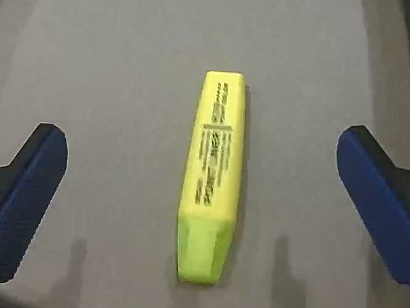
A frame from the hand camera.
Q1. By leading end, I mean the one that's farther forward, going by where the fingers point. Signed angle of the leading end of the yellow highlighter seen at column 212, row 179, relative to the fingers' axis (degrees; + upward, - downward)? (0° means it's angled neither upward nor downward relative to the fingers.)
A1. 42

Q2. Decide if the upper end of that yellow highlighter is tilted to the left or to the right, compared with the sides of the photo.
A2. Right

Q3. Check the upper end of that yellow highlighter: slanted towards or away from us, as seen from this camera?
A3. Away

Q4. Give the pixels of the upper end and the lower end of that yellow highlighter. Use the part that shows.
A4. column 228, row 71 and column 195, row 285

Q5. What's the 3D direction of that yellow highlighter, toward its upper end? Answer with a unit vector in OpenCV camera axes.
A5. [0.15, -0.96, 0.25]

